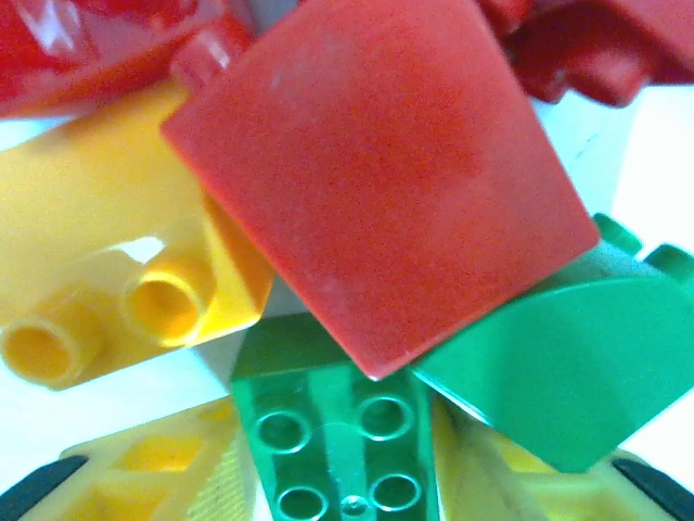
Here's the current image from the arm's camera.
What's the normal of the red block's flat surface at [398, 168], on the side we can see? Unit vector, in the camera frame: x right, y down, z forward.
(0.03, 0.35, -0.94)
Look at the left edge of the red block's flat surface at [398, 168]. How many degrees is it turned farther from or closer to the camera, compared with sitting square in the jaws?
2 deg closer to the camera
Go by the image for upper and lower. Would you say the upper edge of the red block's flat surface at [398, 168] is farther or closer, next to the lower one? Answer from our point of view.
closer
